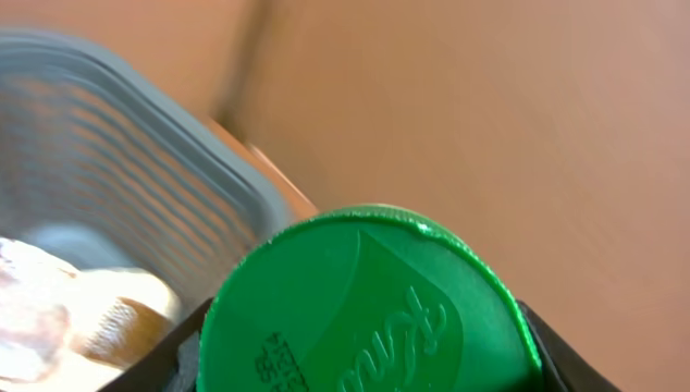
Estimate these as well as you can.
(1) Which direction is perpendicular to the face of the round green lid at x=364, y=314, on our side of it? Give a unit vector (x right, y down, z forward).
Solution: (-0.04, -0.15, -0.99)
